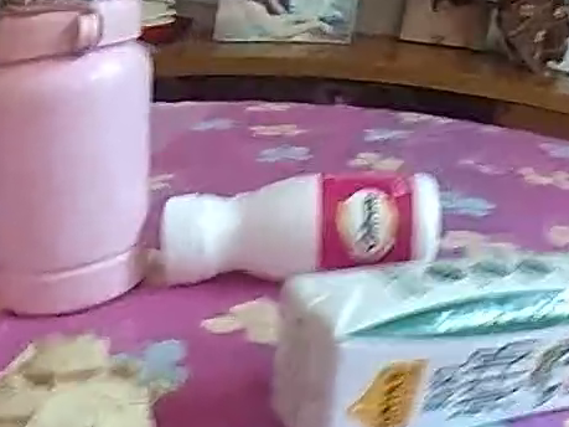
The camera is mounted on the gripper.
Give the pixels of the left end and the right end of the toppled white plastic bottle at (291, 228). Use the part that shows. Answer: (143, 254) and (440, 214)
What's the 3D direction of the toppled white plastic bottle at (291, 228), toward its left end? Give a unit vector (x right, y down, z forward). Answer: x=-0.99, y=0.11, z=0.13
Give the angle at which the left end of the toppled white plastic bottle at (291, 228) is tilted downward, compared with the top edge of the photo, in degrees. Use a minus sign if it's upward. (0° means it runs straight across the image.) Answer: 8
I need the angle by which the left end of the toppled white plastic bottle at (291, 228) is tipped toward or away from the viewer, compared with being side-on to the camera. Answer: 7 deg away from the viewer
